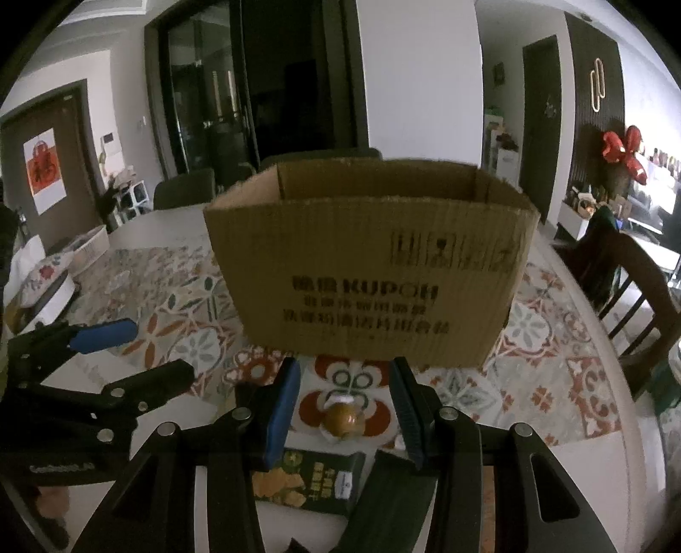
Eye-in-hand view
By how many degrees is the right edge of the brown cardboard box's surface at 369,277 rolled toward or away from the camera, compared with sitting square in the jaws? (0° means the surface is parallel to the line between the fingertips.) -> toward the camera by 12°
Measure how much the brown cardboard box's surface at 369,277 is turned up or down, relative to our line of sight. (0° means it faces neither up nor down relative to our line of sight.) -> down by 36°
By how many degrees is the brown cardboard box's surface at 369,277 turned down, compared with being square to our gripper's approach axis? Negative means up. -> 26
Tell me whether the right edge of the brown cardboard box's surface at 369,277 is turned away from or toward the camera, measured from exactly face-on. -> toward the camera
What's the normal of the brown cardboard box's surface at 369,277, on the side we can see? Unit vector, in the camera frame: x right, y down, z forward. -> [-0.21, 0.59, -0.78]
